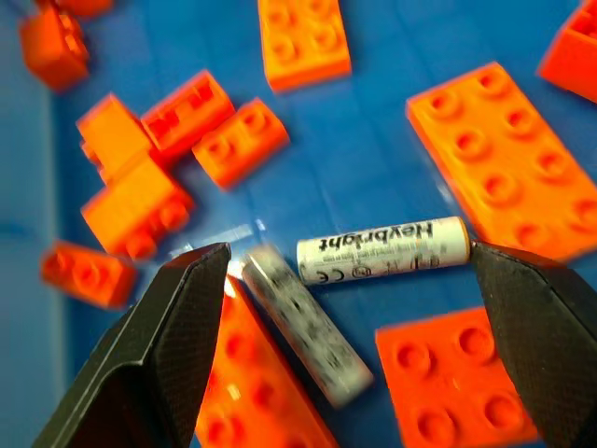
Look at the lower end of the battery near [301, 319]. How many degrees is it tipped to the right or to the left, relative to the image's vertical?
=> 36 deg right.
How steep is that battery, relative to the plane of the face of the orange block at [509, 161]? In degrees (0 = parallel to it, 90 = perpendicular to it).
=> 1 deg.
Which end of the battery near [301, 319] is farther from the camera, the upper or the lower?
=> Upper.
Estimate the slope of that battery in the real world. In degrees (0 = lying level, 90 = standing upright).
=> 2 deg.
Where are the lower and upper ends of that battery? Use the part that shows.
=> [357, 395] and [250, 250]
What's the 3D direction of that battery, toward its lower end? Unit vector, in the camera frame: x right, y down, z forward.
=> [0.59, 0.71, -0.39]
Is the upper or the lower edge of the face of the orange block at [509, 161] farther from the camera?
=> Upper.
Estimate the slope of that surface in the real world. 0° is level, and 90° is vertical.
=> 2 deg.
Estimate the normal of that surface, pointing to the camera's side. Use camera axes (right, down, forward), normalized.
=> [-0.23, -0.30, -0.93]
